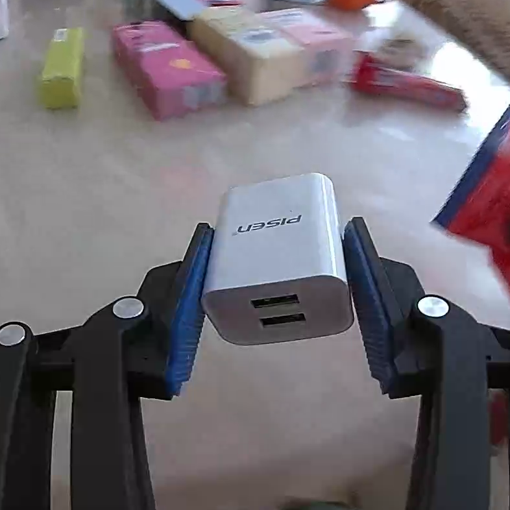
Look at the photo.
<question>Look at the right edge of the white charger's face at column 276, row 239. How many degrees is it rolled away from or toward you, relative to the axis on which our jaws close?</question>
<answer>9° toward</answer>
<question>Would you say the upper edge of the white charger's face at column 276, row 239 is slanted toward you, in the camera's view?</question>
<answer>no</answer>
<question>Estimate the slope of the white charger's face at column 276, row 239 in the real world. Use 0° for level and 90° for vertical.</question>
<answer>21°</answer>
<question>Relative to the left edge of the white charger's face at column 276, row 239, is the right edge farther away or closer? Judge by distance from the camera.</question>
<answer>closer</answer>
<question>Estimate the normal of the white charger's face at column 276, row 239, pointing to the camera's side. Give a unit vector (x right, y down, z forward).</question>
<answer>x=-0.18, y=-0.69, z=-0.70</answer>
